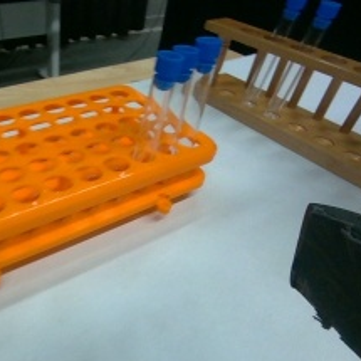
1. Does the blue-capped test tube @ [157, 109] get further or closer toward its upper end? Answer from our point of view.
Closer.
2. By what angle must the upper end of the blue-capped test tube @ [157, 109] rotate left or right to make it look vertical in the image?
Turn it left by 14 deg.
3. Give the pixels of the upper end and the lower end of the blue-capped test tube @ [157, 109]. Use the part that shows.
[172, 51] and [144, 161]
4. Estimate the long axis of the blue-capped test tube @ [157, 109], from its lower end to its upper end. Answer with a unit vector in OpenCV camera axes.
(0.26, -0.77, -0.59)
